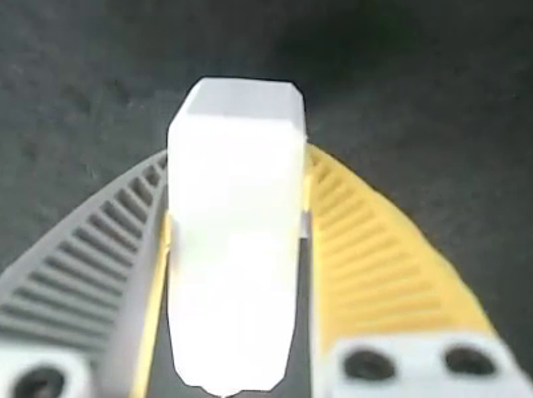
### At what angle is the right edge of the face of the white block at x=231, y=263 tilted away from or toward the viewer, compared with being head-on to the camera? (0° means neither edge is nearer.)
4 degrees toward

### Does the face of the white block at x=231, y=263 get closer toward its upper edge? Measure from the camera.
Yes

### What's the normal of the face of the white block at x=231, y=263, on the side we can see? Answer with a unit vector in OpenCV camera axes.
(0.00, 0.50, -0.87)

